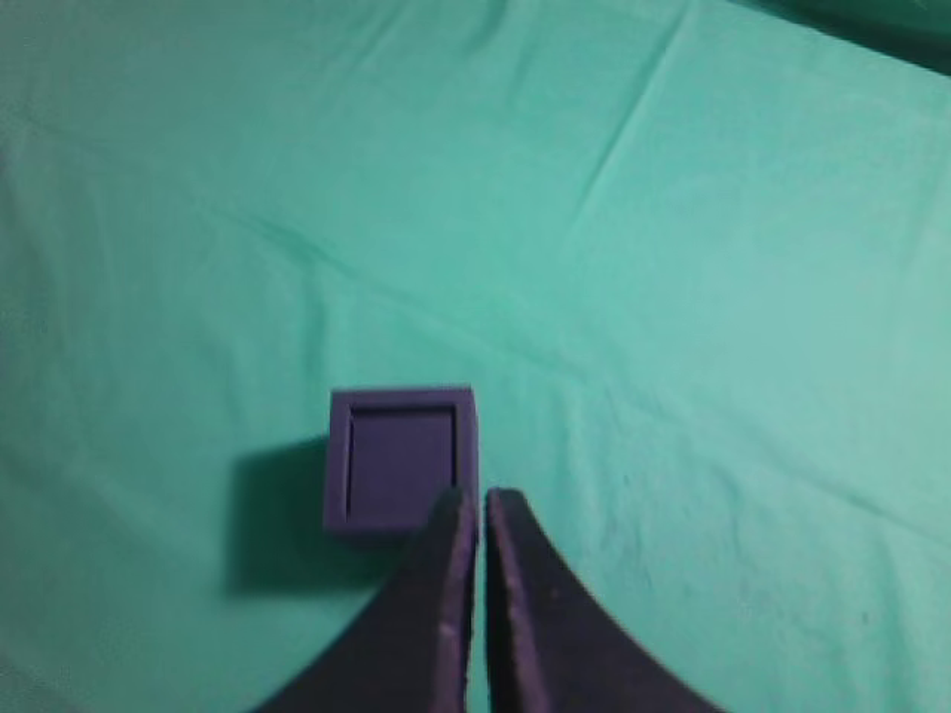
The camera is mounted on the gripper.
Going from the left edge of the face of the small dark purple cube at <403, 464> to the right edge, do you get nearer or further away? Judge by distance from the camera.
nearer
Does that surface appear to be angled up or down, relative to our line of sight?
up
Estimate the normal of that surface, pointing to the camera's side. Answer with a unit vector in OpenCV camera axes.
x=-0.10, y=-0.37, z=-0.92
